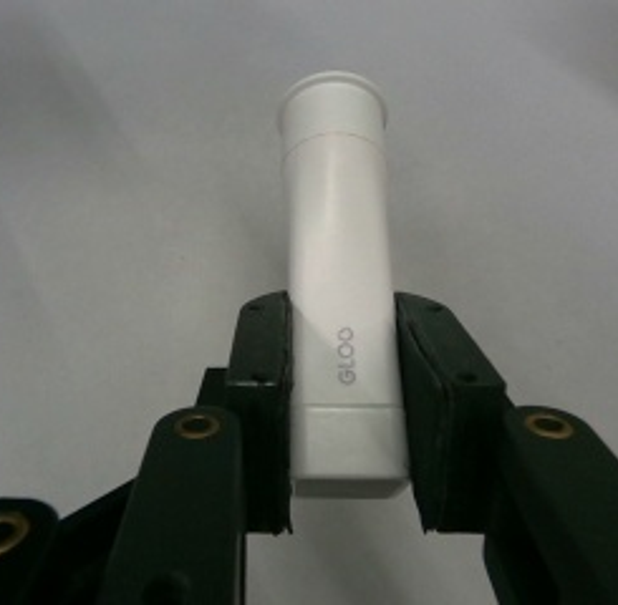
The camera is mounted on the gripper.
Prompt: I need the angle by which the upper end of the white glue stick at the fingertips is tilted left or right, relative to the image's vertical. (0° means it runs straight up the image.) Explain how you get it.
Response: Ends: upper column 338, row 71; lower column 346, row 495
Result: left by 1°

